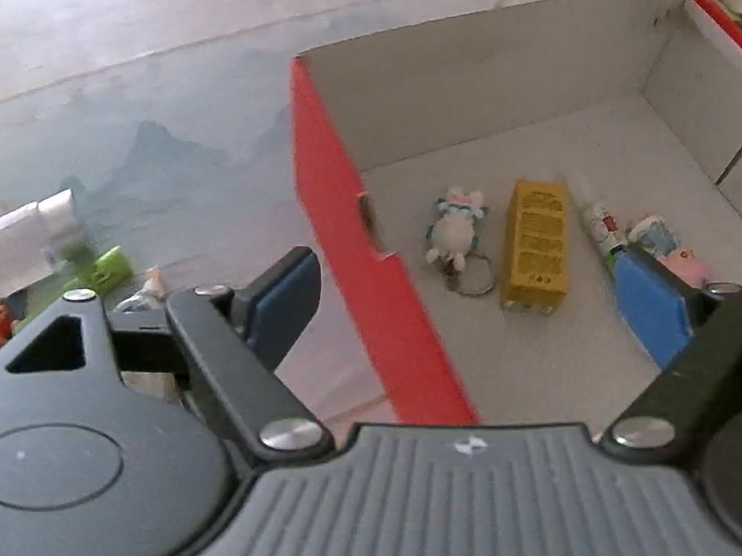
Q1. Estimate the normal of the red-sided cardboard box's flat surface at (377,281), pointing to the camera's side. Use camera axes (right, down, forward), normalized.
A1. [-0.92, 0.31, -0.23]

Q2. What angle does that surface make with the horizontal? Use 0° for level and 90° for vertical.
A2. 89 degrees

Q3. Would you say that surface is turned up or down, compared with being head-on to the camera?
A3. down

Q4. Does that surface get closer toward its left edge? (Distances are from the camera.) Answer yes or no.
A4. no

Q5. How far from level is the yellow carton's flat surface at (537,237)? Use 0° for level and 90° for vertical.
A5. 1 degree

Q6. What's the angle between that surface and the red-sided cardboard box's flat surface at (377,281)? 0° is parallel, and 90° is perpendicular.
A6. 88 degrees

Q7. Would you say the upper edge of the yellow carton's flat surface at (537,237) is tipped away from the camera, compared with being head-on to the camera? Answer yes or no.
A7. yes

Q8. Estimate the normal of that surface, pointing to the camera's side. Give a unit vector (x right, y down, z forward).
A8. [0.03, -0.45, -0.89]

